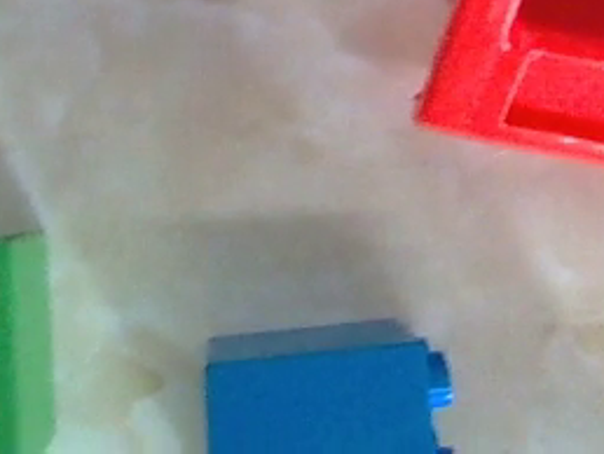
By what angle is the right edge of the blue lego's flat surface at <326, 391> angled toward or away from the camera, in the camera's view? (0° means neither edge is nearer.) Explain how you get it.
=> Normal (right, down, forward): [0.06, 0.00, -1.00]
Result: Away by 5 deg
